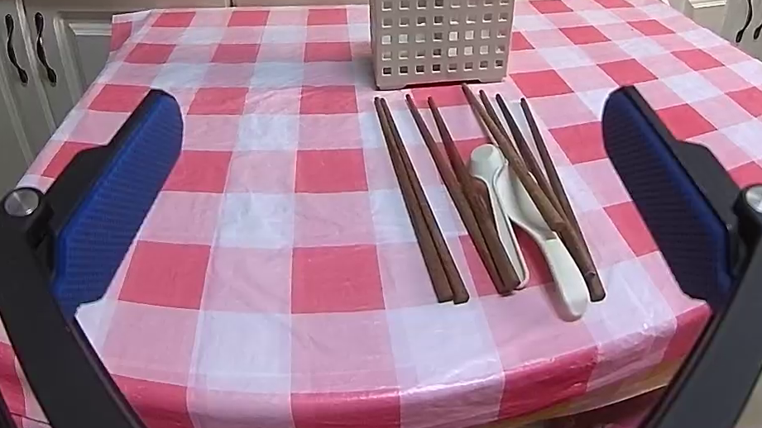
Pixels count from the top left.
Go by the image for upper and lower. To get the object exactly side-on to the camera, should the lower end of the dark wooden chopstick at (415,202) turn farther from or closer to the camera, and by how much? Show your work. Ends: lower (455,305); upper (378,96)
Axis, upper to lower (right, down, forward): (0.17, 0.67, -0.72)
Result: Turn it 49 degrees farther from the camera
